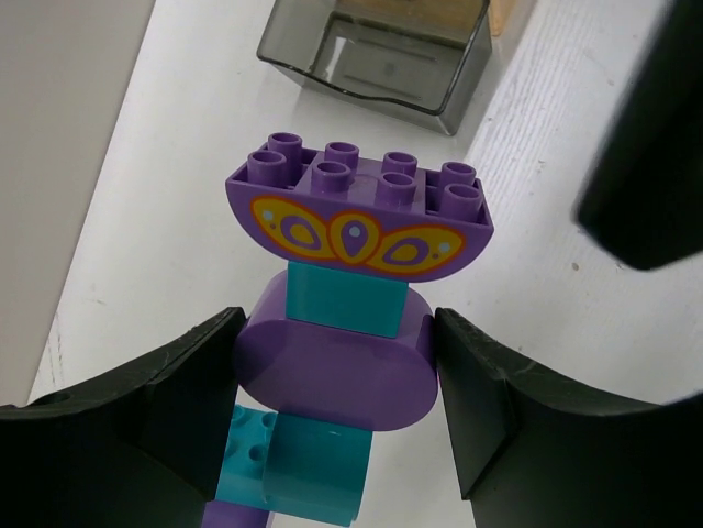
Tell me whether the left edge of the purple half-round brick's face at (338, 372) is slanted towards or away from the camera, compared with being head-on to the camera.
Away.

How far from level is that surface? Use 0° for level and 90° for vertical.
32 degrees.

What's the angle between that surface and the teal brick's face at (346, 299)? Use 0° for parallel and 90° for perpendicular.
4 degrees.

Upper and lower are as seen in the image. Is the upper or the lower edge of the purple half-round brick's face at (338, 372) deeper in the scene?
Lower.

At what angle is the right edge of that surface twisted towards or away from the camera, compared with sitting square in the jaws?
8 degrees towards.

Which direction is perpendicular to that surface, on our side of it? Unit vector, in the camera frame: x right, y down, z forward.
x=-0.14, y=0.46, z=-0.88

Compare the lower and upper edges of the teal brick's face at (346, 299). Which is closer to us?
Upper.

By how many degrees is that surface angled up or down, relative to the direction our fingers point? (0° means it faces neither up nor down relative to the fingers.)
19 degrees up.

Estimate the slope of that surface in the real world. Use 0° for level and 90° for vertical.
35 degrees.

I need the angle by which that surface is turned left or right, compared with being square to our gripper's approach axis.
8 degrees left.

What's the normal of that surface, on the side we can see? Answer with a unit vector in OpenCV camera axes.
x=-0.14, y=0.51, z=-0.85

